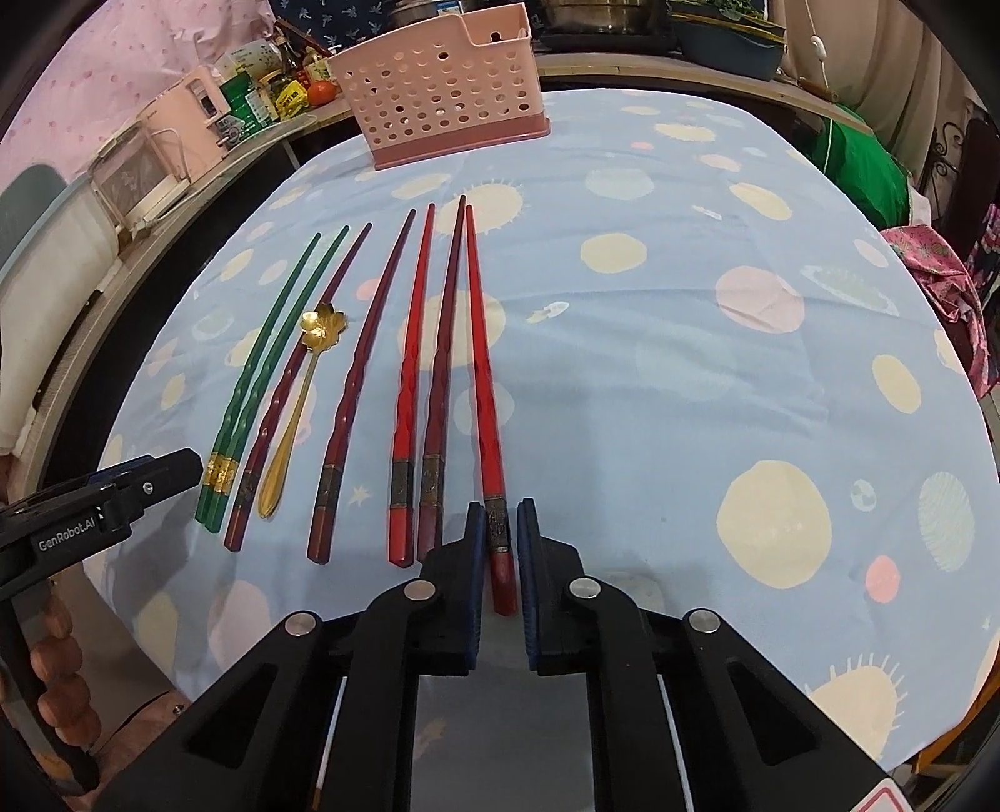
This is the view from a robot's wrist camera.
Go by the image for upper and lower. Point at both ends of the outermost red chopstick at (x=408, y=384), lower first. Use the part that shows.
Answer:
(x=399, y=567) and (x=432, y=203)
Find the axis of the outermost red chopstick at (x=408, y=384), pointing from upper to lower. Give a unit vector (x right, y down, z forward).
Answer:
[0.06, 0.84, -0.54]
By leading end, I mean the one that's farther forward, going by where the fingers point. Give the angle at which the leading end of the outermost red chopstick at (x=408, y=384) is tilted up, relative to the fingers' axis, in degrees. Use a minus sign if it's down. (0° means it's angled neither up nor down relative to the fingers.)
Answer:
44
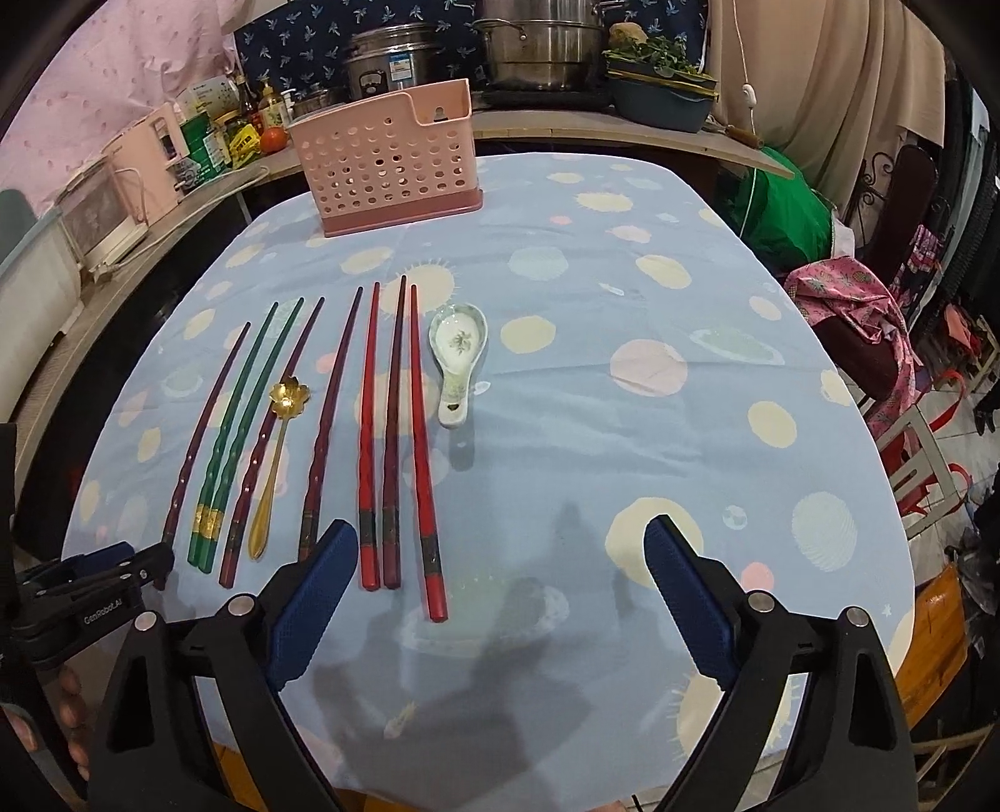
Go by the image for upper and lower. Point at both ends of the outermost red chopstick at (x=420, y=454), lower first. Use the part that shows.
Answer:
(x=439, y=622) and (x=414, y=285)
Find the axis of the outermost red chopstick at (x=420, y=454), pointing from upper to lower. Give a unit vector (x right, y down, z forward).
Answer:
[0.17, 0.77, -0.62]
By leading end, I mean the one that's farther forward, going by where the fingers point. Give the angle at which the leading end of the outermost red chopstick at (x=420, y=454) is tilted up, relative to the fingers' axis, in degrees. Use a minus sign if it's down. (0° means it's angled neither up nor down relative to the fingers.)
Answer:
38
